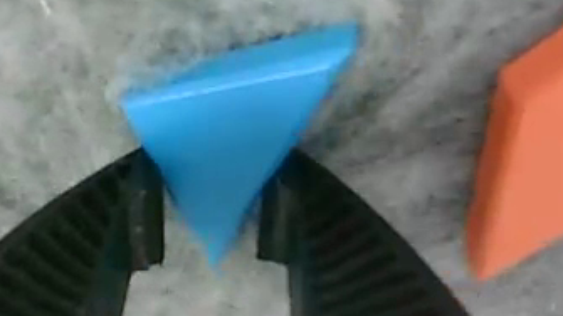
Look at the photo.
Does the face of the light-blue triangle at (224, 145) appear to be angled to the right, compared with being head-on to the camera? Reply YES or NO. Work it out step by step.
Normal (right, down, forward): x=-0.14, y=0.64, z=-0.76
Result: NO
